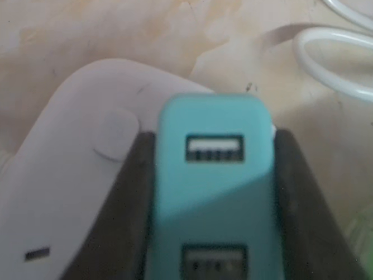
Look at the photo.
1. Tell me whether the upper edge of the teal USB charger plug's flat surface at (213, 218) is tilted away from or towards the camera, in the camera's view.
Towards the camera.
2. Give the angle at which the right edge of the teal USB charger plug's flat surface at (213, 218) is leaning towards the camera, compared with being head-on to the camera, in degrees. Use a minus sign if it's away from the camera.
0
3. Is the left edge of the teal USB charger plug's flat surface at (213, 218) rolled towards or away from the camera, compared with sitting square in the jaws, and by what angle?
0 degrees.
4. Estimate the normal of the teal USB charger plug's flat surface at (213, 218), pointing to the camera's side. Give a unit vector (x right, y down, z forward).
x=-0.06, y=0.09, z=-0.99
